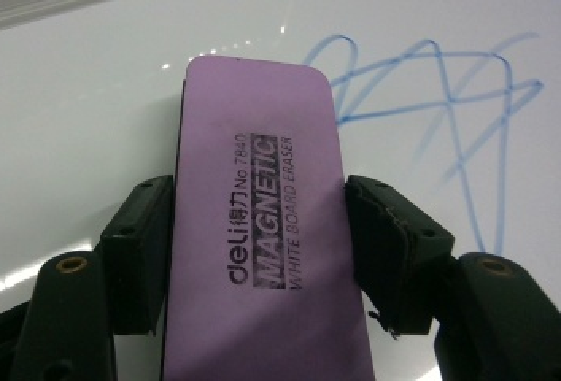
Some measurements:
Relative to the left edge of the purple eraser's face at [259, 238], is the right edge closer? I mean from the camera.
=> No
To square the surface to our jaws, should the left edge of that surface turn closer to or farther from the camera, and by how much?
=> Turn it farther from the camera by 7 deg
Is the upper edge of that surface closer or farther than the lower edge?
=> Farther
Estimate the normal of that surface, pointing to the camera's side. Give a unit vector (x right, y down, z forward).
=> x=0.26, y=-0.39, z=-0.88
